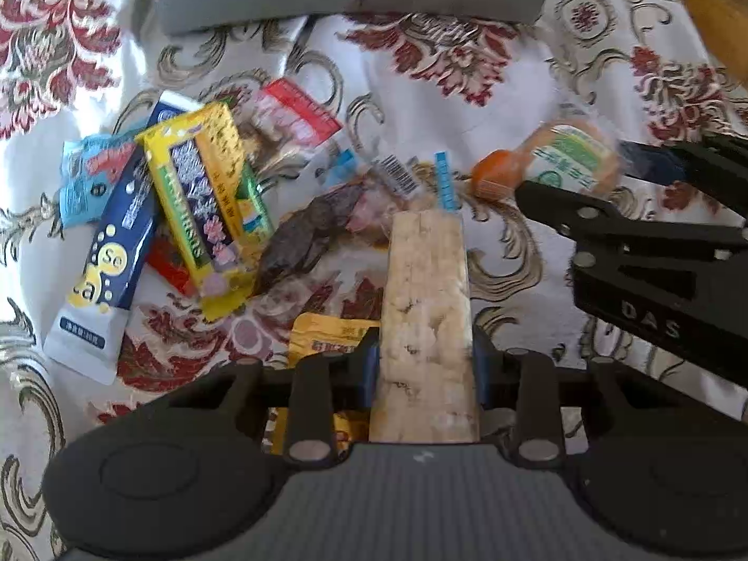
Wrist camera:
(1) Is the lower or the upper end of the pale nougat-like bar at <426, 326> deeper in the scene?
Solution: upper
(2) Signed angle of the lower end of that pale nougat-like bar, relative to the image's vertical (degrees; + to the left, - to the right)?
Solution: 2
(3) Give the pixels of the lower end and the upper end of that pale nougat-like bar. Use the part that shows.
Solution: <423, 443> and <430, 209>
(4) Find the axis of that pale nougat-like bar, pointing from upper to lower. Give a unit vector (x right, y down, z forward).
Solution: x=-0.12, y=0.73, z=-0.67
